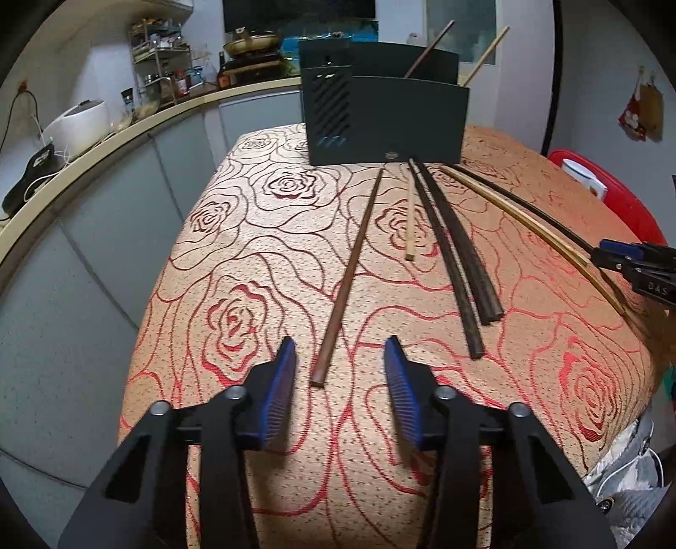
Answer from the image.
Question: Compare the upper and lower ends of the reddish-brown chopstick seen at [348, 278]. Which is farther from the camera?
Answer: Upper

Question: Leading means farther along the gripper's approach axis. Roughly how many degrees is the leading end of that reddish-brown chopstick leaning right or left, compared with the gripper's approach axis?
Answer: Right by 16°

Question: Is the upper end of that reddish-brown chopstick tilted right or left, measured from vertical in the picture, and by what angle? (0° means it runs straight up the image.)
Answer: Right by 17°

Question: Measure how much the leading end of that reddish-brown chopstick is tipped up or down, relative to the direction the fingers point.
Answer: Up by 31°

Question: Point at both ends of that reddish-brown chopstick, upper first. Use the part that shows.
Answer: [380, 169] and [314, 387]

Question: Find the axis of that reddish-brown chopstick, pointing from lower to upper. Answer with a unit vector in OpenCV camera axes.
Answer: (0.24, -0.69, 0.69)

